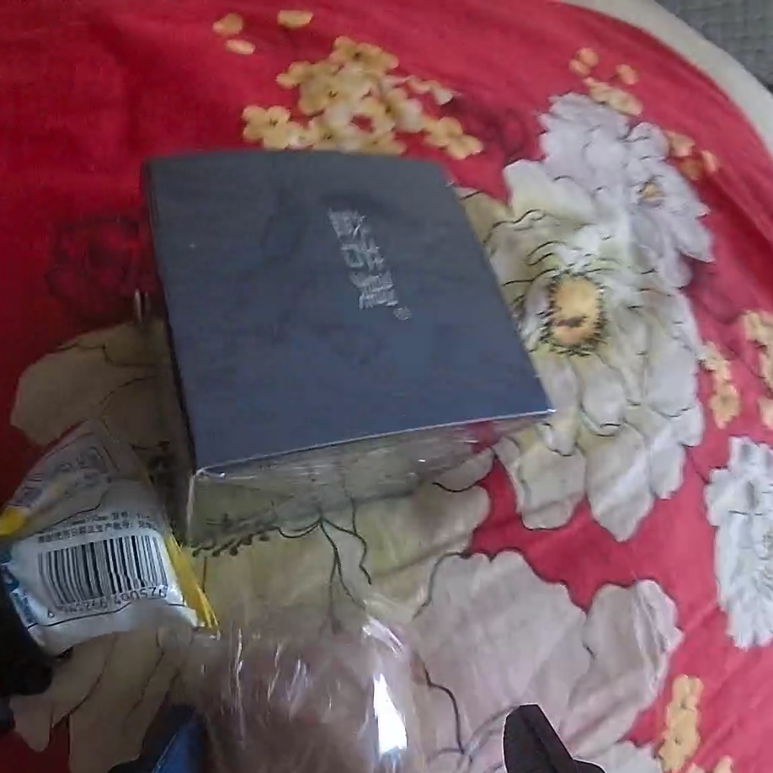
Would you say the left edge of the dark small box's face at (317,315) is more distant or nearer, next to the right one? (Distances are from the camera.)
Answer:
nearer
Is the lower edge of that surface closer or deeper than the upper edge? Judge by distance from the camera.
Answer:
closer
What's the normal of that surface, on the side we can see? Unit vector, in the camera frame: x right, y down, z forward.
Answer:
[0.35, -0.42, -0.84]
